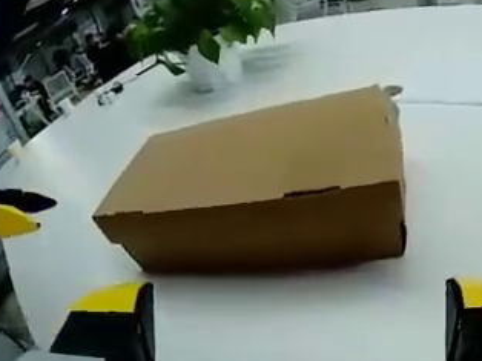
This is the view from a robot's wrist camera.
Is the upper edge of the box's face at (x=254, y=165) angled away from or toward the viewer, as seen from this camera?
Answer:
Away from the viewer
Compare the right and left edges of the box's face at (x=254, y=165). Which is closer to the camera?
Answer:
The right edge
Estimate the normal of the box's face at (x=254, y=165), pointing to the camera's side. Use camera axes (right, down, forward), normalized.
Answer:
[-0.38, -0.74, -0.55]
